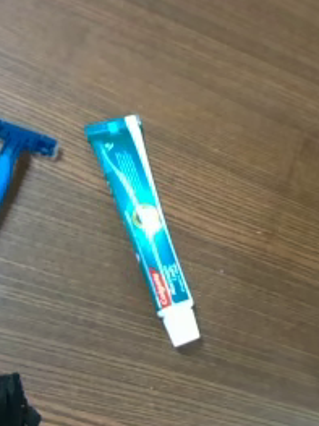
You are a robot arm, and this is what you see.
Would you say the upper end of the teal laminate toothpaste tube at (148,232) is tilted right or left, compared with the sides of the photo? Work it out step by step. Ends: upper (107,119); lower (188,343)
Result: left
